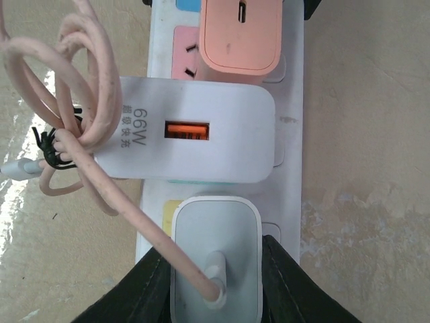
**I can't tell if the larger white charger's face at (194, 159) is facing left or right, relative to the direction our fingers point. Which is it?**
Right

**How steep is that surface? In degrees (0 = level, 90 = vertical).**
5°

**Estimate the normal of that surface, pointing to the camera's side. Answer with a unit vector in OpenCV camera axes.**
(0.17, -0.04, -0.99)

